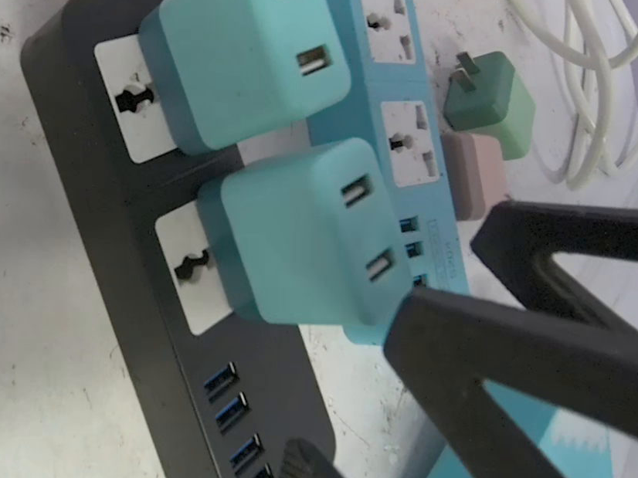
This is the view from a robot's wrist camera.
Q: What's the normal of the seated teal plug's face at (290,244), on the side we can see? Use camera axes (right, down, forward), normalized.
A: (-0.42, 0.35, -0.84)
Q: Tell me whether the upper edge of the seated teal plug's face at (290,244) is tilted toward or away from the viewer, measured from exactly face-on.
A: Toward the viewer
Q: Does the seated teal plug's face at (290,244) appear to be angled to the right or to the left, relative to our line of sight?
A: To the left
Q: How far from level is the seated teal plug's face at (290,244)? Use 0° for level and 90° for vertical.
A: 80°
